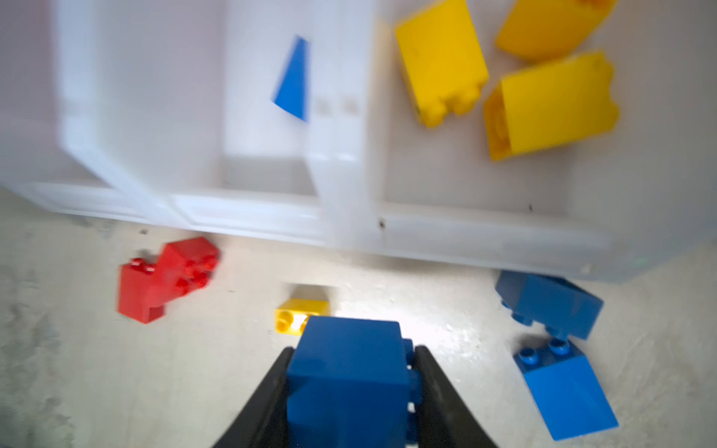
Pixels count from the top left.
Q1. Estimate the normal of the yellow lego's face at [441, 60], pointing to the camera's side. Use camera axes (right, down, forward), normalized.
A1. (-0.22, 0.12, -0.97)

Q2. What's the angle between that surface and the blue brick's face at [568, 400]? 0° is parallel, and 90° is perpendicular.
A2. 2 degrees

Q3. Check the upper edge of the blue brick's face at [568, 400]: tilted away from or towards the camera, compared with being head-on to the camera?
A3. Towards the camera

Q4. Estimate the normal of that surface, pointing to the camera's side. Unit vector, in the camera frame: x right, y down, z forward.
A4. (-0.24, 0.09, -0.97)

